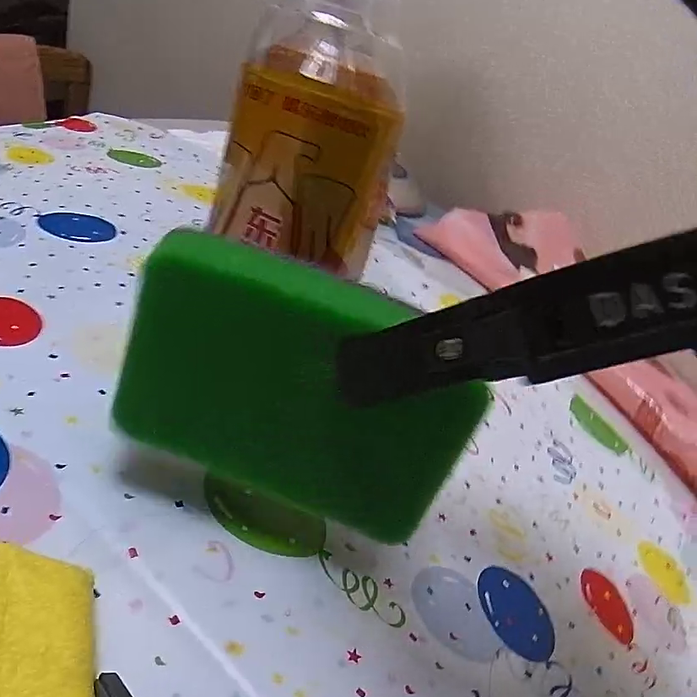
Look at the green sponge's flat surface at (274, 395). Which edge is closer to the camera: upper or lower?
Upper.
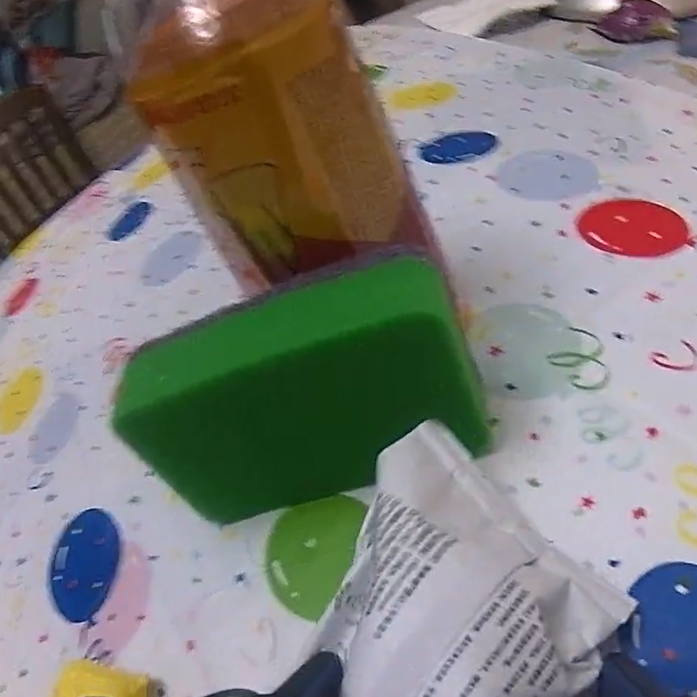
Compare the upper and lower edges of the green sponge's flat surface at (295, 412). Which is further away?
Lower.
